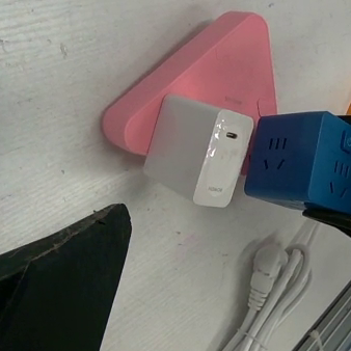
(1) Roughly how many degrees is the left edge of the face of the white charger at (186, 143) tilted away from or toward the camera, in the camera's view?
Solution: 52 degrees away.
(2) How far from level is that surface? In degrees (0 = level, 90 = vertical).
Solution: 89 degrees.
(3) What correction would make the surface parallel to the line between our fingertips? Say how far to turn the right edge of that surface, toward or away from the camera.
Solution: Turn it 40 degrees away from the camera.
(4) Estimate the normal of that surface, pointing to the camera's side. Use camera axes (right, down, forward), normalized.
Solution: x=-0.78, y=-0.19, z=-0.59
